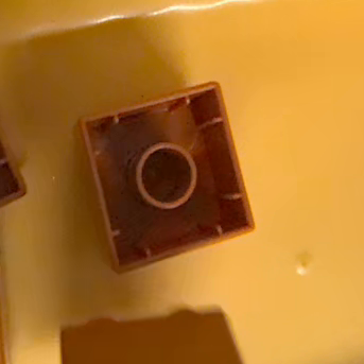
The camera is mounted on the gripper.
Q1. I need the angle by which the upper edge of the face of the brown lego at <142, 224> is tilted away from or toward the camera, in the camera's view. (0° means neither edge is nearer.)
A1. 4 degrees toward the camera.

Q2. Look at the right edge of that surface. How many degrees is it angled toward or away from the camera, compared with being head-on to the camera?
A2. 8 degrees away from the camera.

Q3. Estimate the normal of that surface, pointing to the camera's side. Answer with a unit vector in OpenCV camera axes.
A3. (0.18, 0.01, -0.98)

